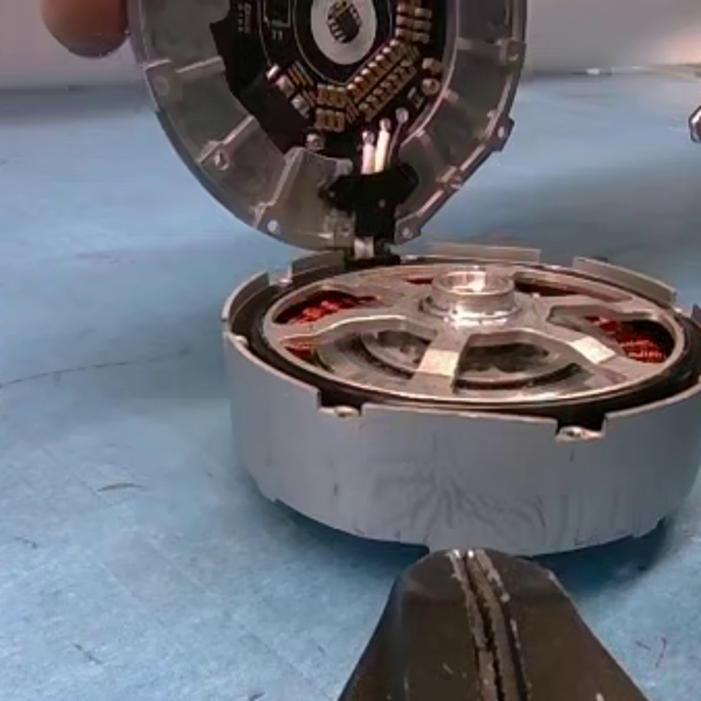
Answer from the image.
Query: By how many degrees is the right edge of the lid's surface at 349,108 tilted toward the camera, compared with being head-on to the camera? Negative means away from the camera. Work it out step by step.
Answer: Normal (right, down, forward): [0.00, 0.21, -0.98]
Result: 0
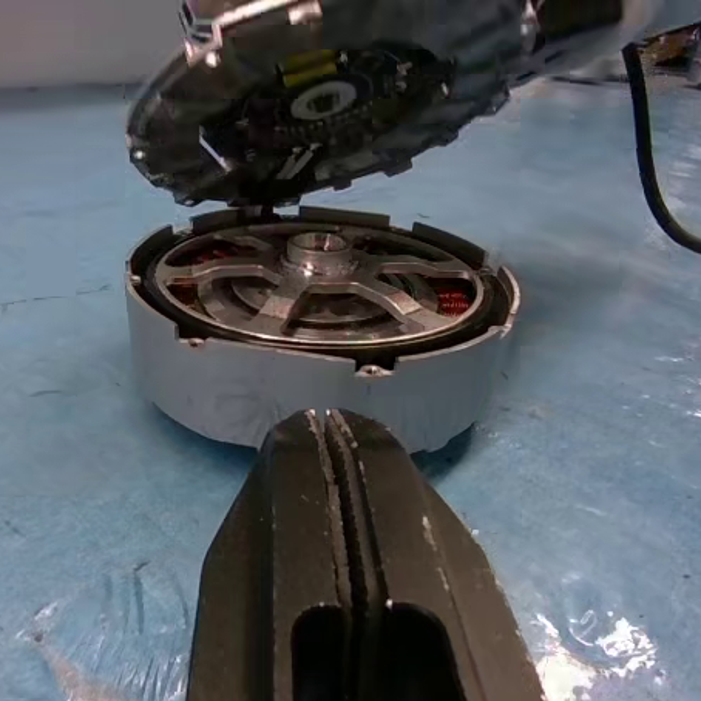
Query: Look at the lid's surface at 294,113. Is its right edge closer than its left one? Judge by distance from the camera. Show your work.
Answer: Normal (right, down, forward): [0.27, 0.96, -0.05]
Result: No
